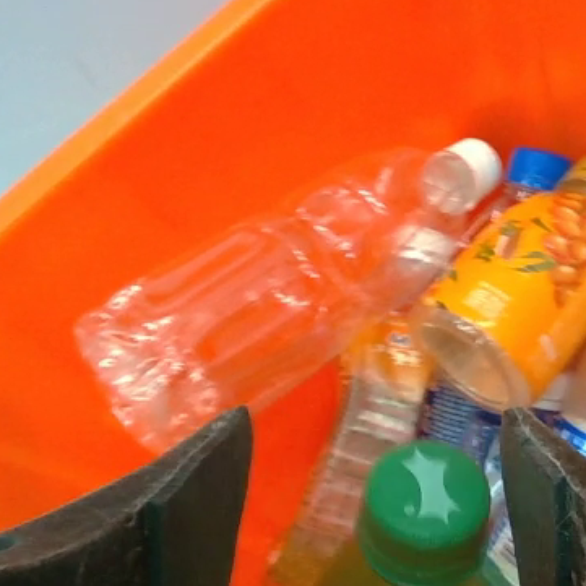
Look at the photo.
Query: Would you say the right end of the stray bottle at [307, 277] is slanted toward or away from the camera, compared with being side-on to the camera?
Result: Away
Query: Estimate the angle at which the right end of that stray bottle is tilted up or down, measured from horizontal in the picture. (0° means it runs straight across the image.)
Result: 33° up
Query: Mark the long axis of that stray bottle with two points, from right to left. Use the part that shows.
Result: [496, 153] and [110, 406]
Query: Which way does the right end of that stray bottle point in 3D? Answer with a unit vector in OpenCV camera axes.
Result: x=0.76, y=-0.51, z=0.41
